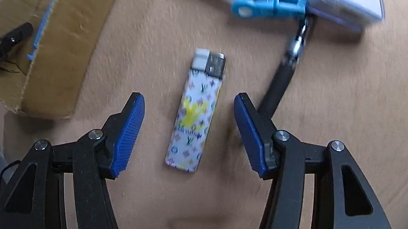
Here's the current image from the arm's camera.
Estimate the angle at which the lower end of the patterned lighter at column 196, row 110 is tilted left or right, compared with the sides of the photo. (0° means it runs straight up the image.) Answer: Left by 14 degrees
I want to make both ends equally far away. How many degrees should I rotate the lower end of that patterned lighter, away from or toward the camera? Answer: Turn it toward the camera by 8 degrees
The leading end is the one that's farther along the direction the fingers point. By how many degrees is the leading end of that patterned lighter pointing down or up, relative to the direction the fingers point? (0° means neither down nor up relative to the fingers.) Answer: Up by 64 degrees
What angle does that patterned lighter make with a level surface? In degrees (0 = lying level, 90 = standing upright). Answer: 3 degrees
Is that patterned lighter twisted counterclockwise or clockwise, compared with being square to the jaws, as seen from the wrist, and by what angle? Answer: Clockwise by 14 degrees
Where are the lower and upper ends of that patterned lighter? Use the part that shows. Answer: column 181, row 170 and column 209, row 50
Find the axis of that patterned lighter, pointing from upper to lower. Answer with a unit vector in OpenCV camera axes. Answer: (-0.22, 0.97, 0.13)
